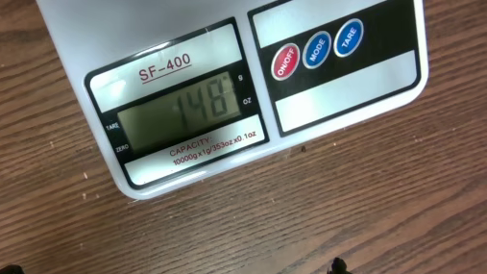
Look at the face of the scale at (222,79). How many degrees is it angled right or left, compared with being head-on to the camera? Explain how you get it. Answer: Normal (right, down, forward): x=0.25, y=0.17, z=-0.95
Result: 11° right.
